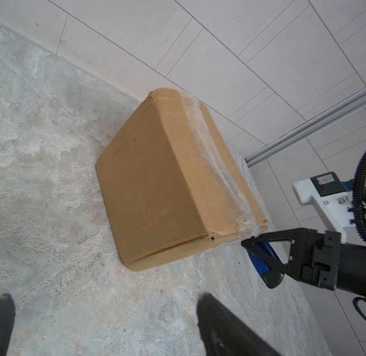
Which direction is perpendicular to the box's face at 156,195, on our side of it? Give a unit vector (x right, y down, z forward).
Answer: (-0.61, -0.03, -0.79)
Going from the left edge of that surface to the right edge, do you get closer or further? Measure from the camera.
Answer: Closer
